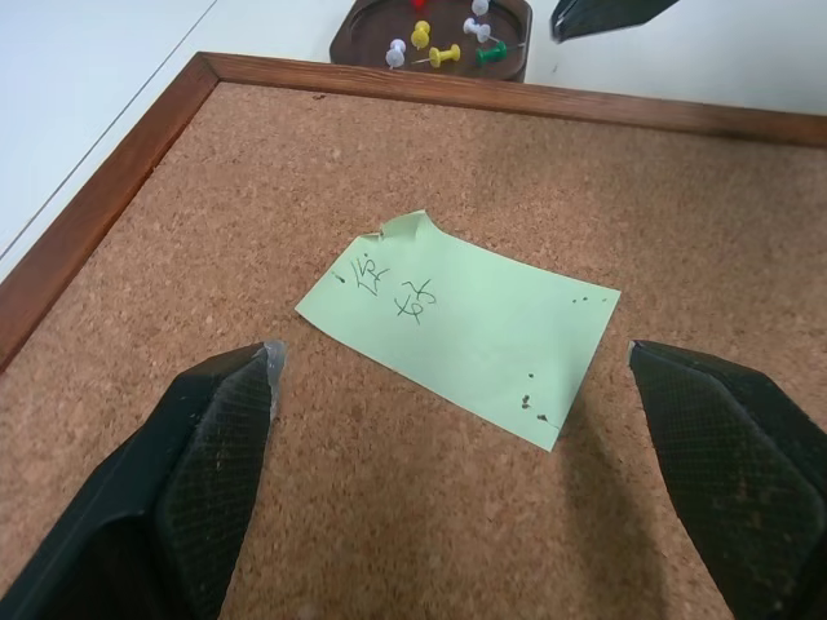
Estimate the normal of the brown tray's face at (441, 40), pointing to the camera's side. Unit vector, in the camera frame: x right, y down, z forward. x=-0.04, y=-0.59, z=-0.81
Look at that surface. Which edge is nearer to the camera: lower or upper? The lower edge.
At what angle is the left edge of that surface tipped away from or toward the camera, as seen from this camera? 1 degree away from the camera.
